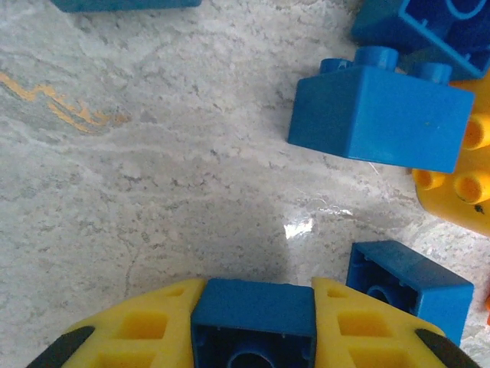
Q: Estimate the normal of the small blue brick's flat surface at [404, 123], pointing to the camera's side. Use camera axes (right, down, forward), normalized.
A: (0.26, 0.24, -0.94)
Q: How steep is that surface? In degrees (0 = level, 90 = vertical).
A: 1 degree
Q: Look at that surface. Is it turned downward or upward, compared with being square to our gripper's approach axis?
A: upward
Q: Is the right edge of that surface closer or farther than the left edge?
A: farther
